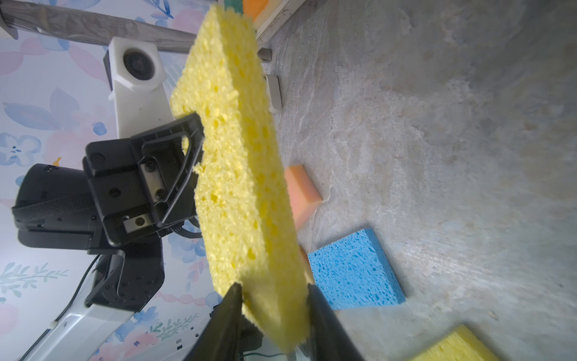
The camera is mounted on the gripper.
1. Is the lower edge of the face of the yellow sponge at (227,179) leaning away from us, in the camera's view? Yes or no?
yes
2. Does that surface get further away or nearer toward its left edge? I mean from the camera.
further away
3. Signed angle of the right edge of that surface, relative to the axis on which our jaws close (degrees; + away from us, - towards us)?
-52
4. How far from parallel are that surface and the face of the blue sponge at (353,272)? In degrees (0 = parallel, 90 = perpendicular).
13°
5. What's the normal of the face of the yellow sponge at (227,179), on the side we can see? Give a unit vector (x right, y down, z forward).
[-0.73, 0.21, -0.65]
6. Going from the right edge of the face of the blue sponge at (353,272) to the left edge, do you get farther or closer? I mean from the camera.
farther
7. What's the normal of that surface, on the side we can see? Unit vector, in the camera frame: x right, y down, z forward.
[-0.82, 0.01, -0.57]
